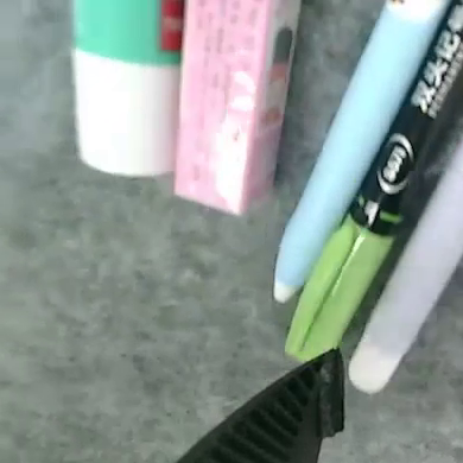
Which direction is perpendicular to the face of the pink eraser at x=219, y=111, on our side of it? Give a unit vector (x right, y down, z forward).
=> [-0.33, 0.34, -0.88]
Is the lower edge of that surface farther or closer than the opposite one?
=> farther
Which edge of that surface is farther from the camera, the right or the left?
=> left
